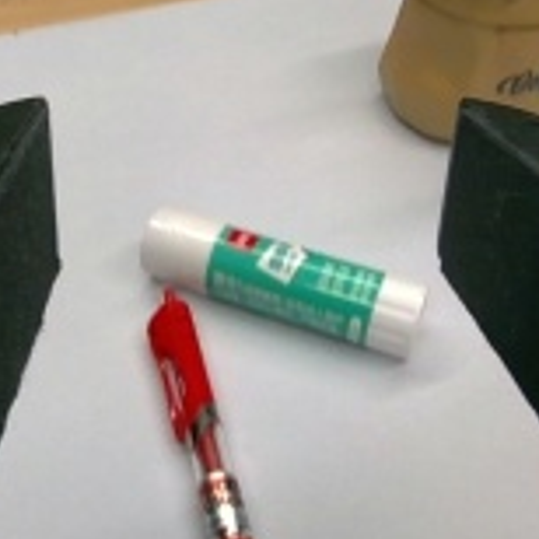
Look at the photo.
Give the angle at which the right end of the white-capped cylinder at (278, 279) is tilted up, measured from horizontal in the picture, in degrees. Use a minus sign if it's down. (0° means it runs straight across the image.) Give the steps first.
Ends: right (418, 325); left (143, 236)
Result: -18
